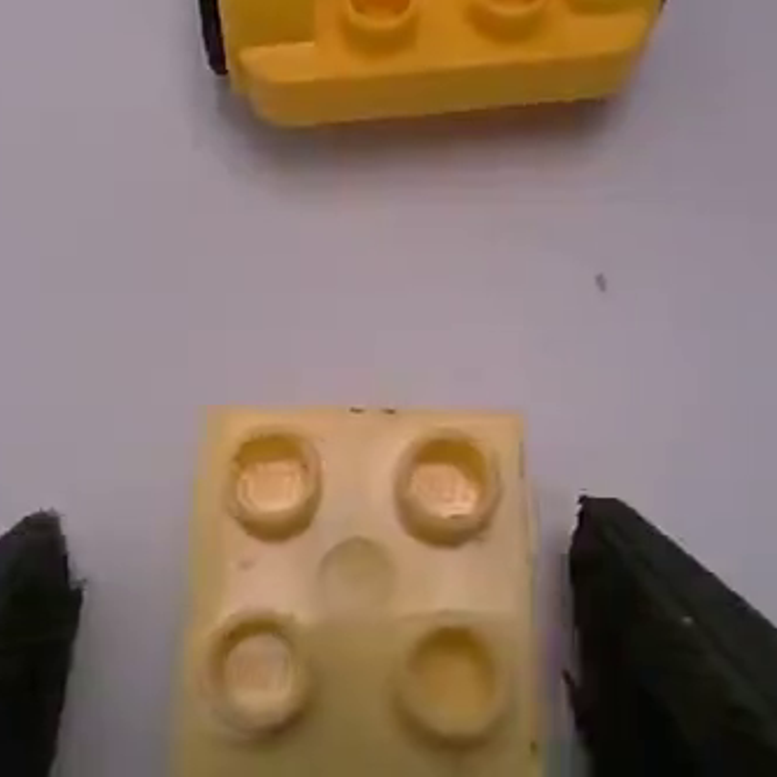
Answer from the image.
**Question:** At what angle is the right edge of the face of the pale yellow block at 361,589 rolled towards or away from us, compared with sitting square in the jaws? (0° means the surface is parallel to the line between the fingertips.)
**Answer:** 0 degrees

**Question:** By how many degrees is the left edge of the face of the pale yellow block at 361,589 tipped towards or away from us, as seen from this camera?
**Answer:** towards by 2 degrees

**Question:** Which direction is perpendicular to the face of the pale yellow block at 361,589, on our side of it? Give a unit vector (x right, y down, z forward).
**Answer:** (0.06, -0.26, -0.96)

